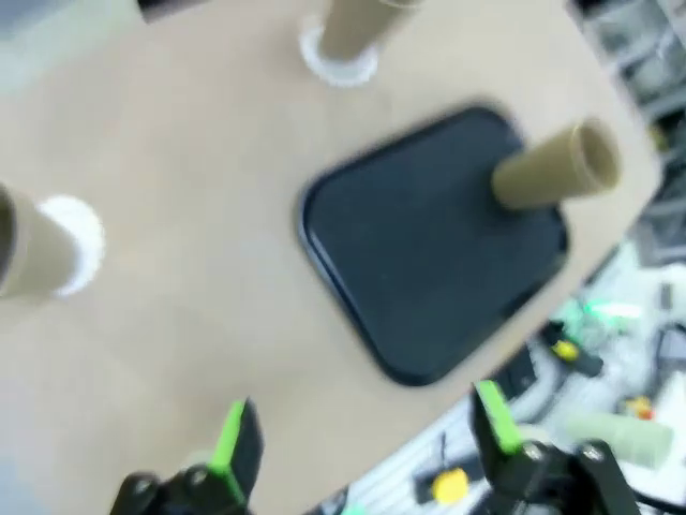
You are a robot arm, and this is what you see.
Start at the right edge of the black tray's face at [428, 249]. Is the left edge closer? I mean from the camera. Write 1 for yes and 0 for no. 1
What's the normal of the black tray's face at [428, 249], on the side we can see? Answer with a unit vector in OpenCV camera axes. (0.29, -0.09, -0.95)
